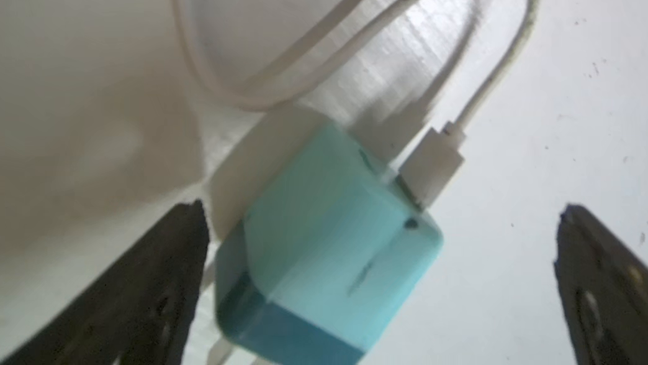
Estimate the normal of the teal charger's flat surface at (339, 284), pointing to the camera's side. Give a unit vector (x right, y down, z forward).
[0.26, 0.51, -0.82]

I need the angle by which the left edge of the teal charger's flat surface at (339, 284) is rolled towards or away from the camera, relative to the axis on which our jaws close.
22° towards

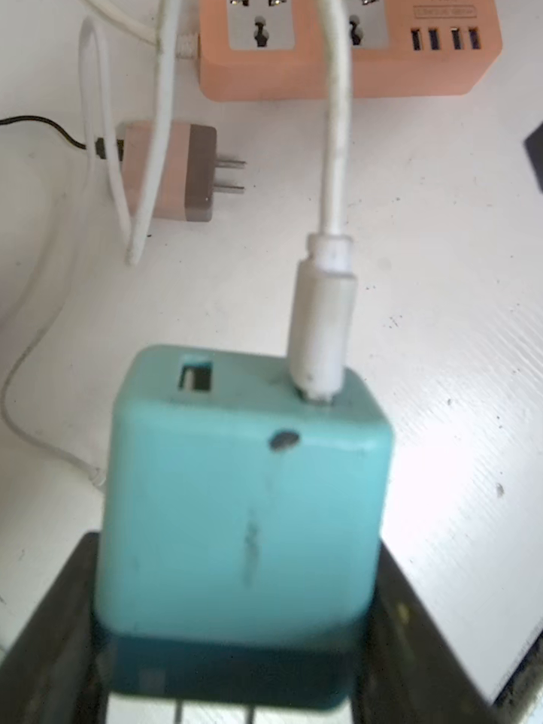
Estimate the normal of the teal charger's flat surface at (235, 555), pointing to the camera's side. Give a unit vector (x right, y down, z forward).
[0.11, 0.27, -0.96]

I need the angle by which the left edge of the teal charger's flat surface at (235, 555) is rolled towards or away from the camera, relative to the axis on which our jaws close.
2° towards

